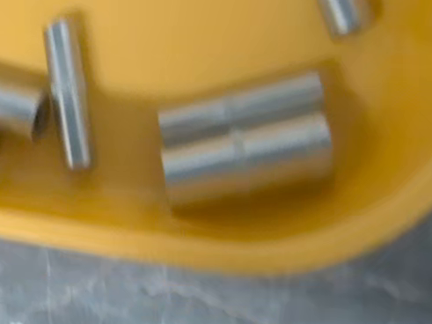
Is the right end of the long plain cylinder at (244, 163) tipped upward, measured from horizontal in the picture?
yes
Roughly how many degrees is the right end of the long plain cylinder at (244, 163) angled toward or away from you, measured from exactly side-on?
3° away from me
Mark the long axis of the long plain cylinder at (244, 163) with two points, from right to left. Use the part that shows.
(332, 142) and (164, 182)
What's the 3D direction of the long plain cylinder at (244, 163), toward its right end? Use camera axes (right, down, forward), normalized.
(0.98, -0.22, 0.02)
